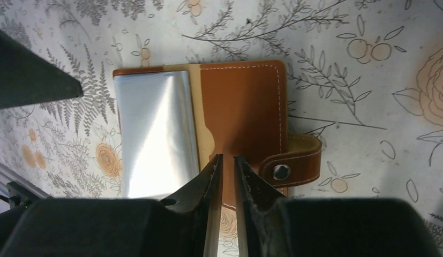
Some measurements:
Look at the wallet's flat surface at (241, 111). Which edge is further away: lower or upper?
lower
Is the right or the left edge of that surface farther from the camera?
left
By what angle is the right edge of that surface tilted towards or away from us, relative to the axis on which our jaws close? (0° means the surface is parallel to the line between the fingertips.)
36° towards
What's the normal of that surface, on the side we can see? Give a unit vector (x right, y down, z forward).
(-0.62, 0.28, -0.73)
